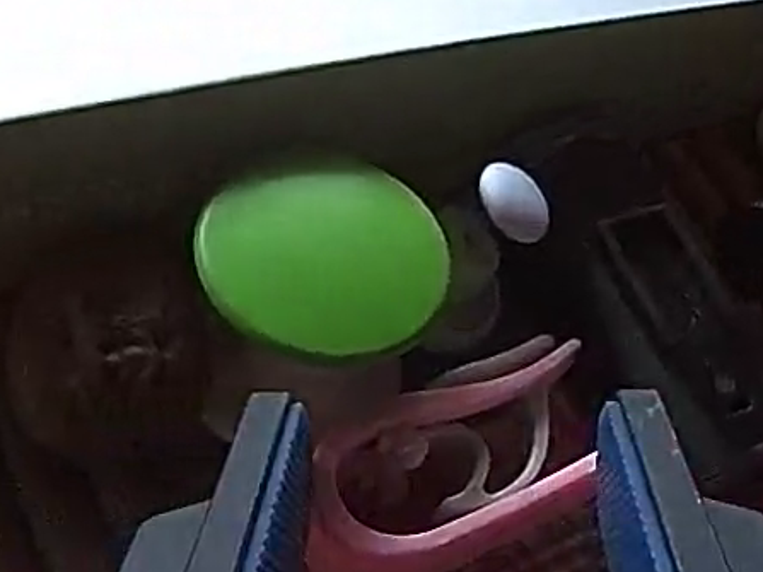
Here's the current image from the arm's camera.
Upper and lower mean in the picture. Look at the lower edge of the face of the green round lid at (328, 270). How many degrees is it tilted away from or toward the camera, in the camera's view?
toward the camera by 36 degrees
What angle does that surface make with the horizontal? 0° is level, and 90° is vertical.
1 degree
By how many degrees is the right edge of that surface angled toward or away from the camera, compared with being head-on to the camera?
away from the camera by 12 degrees
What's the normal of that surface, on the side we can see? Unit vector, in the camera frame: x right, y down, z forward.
(0.21, -0.56, -0.80)
